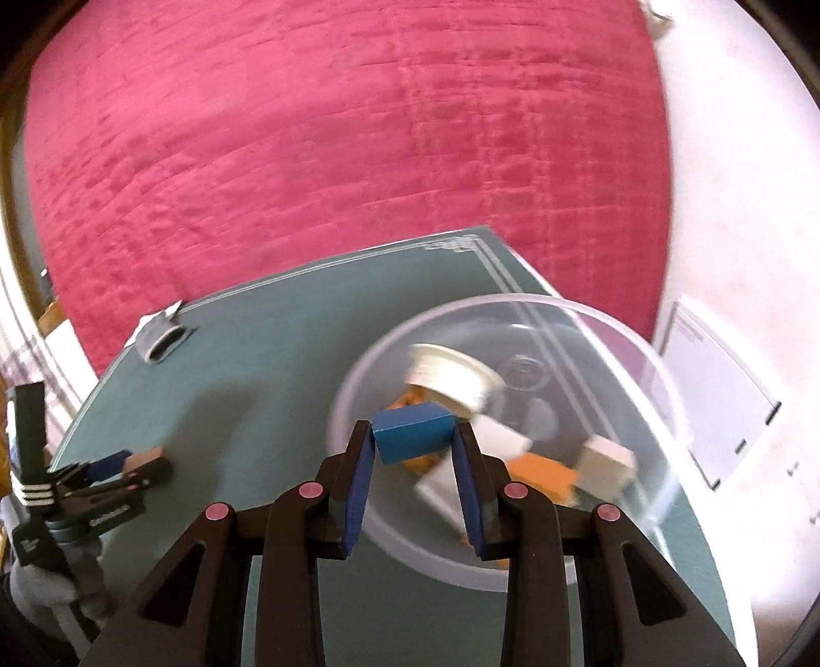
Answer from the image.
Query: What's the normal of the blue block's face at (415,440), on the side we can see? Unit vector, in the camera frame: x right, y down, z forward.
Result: [0.14, 0.38, -0.91]
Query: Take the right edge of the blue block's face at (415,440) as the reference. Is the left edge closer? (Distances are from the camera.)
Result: Yes.
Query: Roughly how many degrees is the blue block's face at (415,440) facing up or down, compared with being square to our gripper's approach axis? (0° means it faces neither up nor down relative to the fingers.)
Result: Down by 10 deg.
